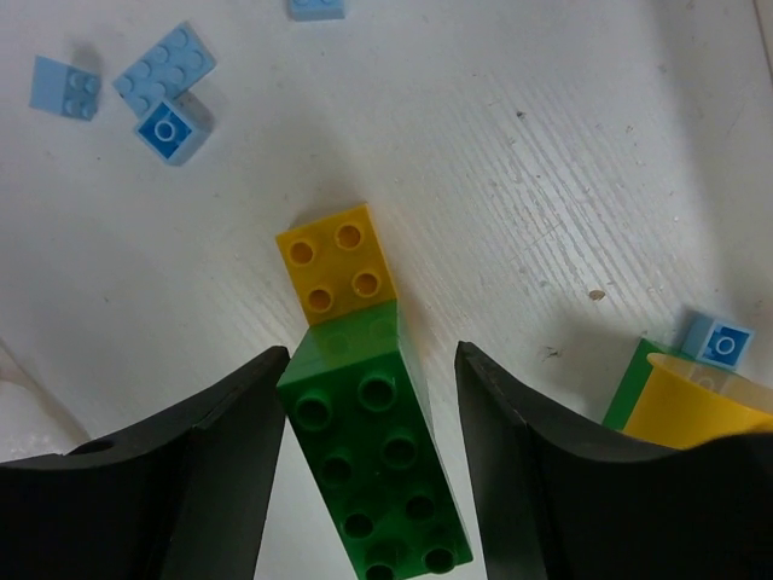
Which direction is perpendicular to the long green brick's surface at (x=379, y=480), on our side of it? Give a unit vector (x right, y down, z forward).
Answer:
x=0.01, y=0.20, z=-0.98
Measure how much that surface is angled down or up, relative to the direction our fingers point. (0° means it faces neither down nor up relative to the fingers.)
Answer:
Up by 38 degrees.
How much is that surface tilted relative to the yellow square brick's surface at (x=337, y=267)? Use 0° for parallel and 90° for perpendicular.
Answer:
3 degrees.
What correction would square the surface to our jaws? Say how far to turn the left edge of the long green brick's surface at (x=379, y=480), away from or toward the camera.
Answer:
Turn it away from the camera by 1 degree.
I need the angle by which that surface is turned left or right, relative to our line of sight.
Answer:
0 degrees.
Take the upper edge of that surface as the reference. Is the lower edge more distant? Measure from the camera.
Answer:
Yes.
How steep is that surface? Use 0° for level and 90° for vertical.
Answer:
2 degrees.
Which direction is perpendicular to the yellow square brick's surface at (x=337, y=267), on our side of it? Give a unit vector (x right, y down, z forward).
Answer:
x=-0.02, y=0.16, z=-0.99
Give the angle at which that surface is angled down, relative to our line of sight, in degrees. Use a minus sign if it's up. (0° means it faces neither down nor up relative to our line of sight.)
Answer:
7
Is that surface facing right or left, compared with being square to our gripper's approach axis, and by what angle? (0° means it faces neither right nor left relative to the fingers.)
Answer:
Left by 1 degree.
